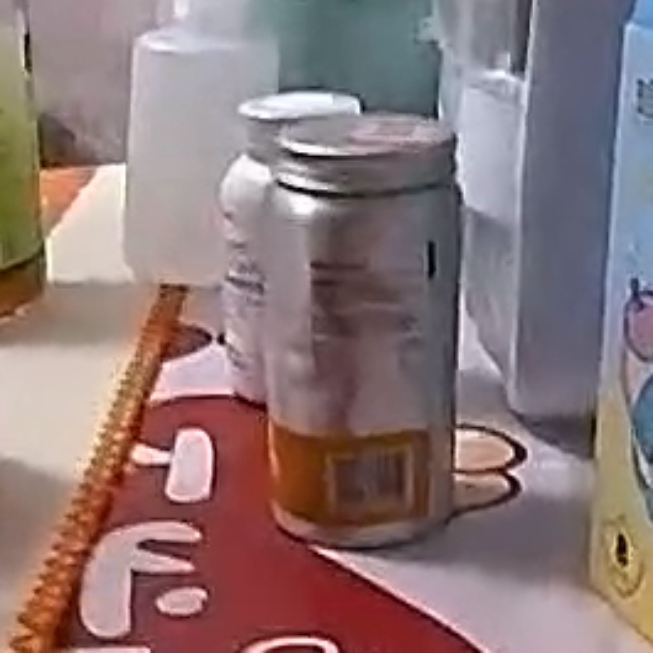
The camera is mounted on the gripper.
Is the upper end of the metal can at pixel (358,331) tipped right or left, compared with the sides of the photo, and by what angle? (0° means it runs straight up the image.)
2 degrees left
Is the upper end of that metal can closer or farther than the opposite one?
closer
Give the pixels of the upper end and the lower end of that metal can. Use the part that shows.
(354,114) and (366,548)
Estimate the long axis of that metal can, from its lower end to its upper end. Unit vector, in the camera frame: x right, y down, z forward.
(-0.05, -0.96, -0.26)
